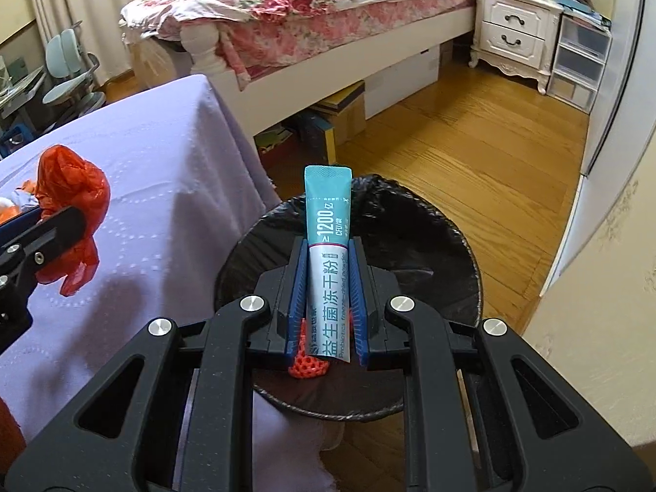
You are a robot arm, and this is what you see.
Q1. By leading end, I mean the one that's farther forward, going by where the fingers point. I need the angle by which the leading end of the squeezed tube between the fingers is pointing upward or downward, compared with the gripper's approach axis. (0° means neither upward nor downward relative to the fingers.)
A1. upward by 34 deg

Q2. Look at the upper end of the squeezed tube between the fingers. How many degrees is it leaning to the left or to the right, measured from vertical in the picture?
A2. to the right by 1 deg

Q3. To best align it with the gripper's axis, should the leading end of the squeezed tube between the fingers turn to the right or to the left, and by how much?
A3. turn it to the left by 1 deg

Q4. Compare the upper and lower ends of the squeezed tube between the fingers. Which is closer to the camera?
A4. the lower end

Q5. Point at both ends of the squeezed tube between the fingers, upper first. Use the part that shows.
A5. column 330, row 165 and column 326, row 362

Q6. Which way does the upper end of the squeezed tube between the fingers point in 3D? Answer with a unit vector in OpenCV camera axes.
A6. [0.02, -0.89, 0.46]

